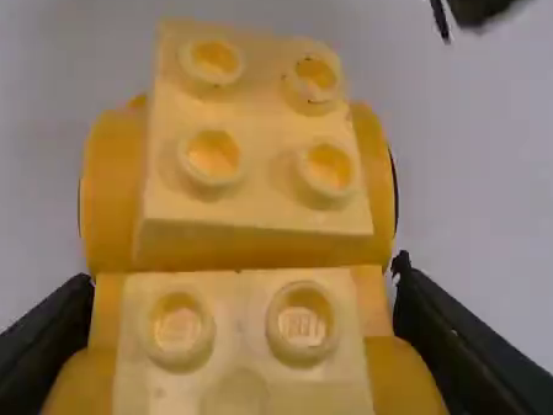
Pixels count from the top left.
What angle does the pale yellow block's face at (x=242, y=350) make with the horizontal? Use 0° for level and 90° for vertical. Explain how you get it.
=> Normal (right, down, forward): x=0.09, y=-0.35, z=-0.93
Up: x=0.06, y=-0.41, z=-0.91
Result: 4°
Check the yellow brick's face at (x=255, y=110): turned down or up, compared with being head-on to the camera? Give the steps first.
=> Normal (right, down, forward): x=0.23, y=-0.29, z=-0.93
Result: up
